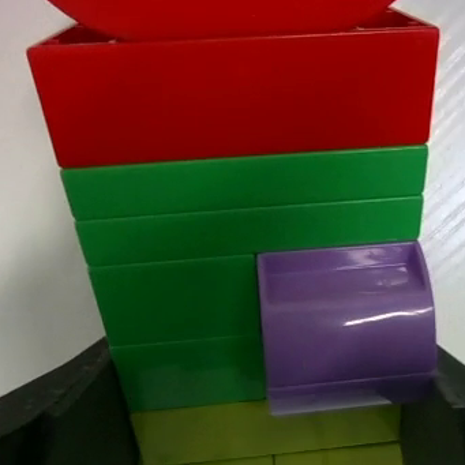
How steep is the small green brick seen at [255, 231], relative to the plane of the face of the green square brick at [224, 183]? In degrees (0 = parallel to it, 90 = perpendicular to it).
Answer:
0°
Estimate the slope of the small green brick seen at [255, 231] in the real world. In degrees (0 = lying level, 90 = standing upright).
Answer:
2°
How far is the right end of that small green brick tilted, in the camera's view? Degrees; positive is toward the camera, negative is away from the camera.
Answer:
2
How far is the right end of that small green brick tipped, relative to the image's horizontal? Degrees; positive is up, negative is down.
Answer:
5
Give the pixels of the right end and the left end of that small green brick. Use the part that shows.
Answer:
[423, 216] and [79, 248]
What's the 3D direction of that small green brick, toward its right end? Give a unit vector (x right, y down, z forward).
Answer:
[0.99, -0.10, -0.07]
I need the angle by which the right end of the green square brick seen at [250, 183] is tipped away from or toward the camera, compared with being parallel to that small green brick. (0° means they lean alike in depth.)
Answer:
0°
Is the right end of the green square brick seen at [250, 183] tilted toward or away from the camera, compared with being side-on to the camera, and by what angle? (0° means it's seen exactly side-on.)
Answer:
1° toward
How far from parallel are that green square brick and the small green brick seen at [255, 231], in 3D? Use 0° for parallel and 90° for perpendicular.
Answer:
1°
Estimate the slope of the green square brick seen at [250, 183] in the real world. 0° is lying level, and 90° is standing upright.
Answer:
2°
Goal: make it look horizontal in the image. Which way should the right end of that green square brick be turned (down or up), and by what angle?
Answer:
turn it 4° down
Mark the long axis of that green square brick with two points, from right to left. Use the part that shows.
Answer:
[428, 170] and [64, 198]
